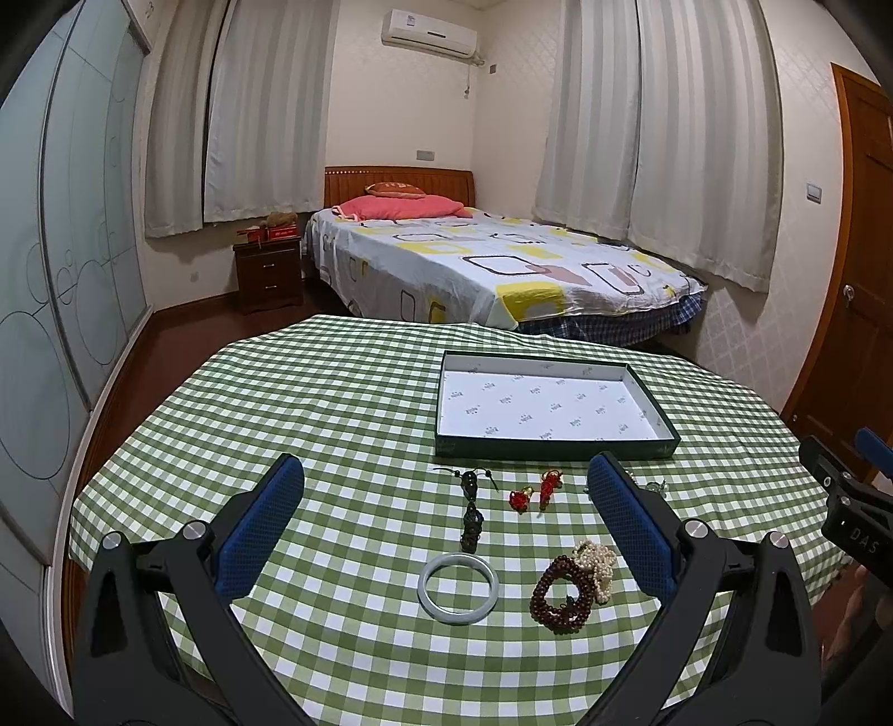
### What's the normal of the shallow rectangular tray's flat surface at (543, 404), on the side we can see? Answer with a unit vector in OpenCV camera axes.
(0.05, -0.87, -0.49)

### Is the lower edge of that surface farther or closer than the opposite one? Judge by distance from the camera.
Closer.

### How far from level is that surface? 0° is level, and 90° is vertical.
0 degrees.

